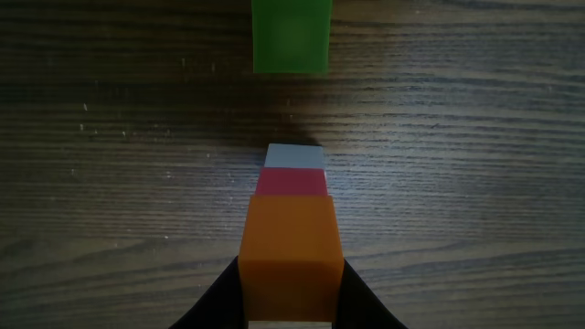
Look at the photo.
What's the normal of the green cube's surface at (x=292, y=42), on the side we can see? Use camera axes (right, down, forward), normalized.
[0.01, 0.39, -0.92]
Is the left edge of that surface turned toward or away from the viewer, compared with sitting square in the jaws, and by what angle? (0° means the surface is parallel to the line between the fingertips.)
3 deg toward
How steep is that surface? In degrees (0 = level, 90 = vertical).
3 deg
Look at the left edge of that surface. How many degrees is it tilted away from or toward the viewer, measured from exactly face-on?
1 deg toward
